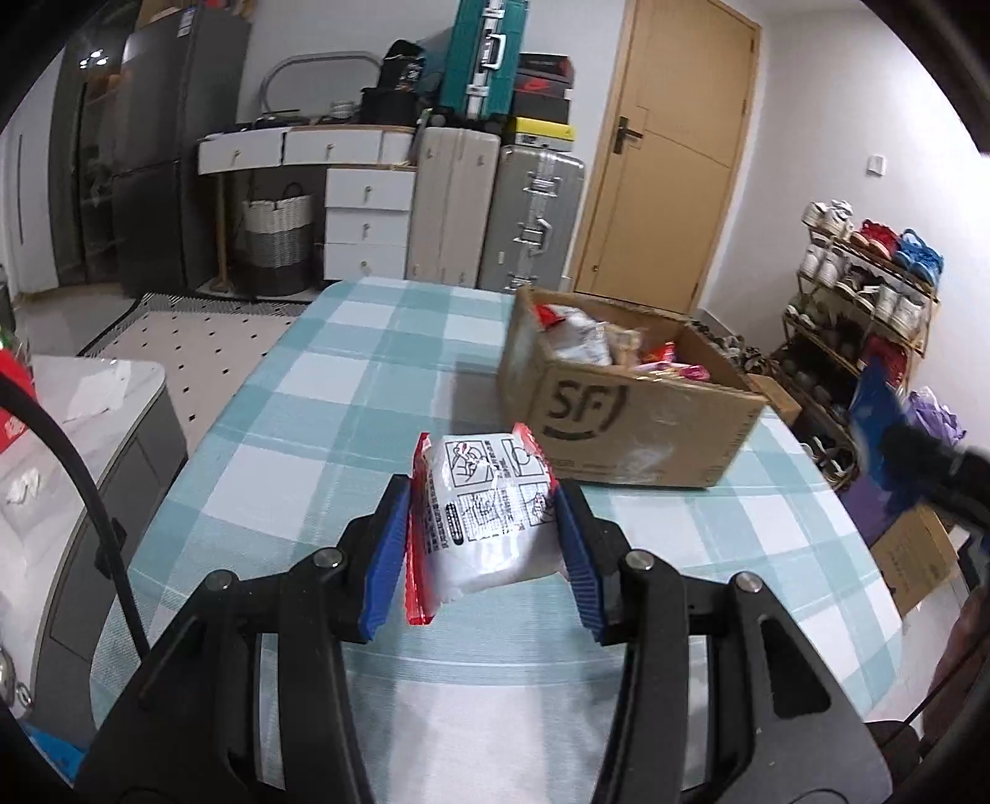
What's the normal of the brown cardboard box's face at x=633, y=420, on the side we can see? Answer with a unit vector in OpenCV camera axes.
x=0.01, y=0.56, z=-0.83

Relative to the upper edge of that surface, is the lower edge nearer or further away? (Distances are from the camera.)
further away

